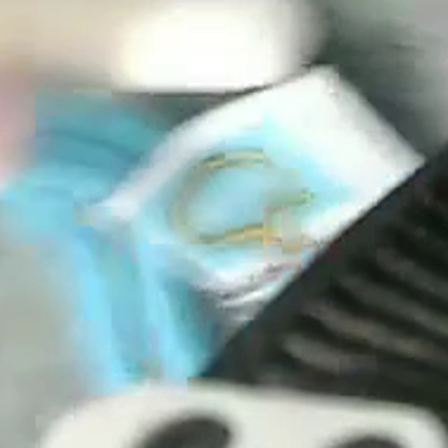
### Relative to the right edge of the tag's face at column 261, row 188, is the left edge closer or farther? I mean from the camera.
farther

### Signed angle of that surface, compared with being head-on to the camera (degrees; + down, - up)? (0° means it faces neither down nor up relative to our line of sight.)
43

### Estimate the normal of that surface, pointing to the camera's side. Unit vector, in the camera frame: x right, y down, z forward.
(-0.29, 0.68, -0.67)

